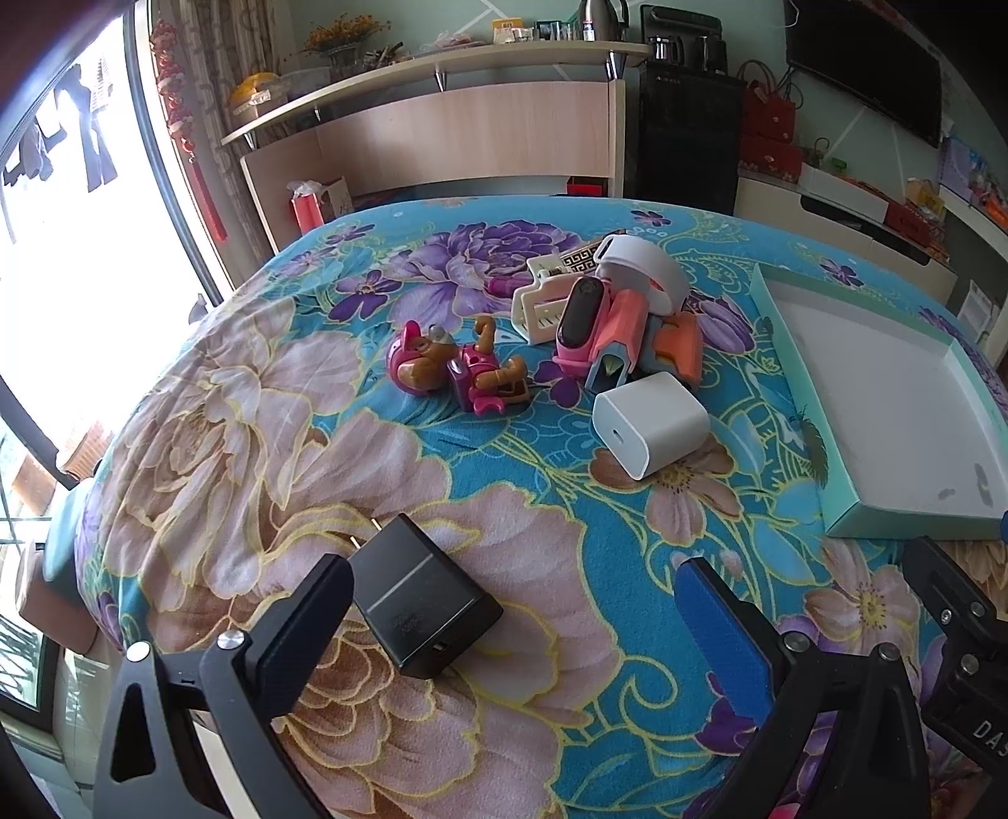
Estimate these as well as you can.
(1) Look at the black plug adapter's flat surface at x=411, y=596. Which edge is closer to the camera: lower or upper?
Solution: lower
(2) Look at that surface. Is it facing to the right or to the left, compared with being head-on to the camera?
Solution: left
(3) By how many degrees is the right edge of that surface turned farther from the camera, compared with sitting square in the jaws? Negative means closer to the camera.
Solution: -12
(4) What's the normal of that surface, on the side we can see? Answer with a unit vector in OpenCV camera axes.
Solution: x=-0.21, y=-0.70, z=-0.68
